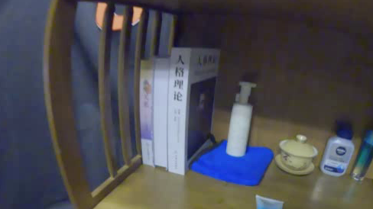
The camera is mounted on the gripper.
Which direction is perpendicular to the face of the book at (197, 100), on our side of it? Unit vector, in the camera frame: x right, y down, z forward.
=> [0.91, 0.13, -0.40]
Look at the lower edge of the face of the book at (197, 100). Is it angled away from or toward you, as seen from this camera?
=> away
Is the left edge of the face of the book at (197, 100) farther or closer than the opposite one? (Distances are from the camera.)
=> closer
